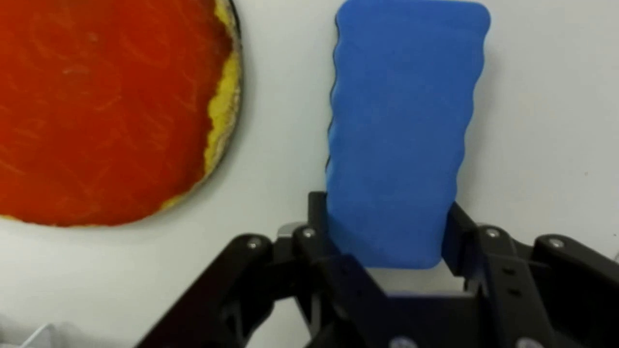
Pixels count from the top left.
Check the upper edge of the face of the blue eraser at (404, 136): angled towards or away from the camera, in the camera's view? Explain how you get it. Normal (right, down, forward): x=-0.05, y=0.31, z=-0.95
Result: Towards.
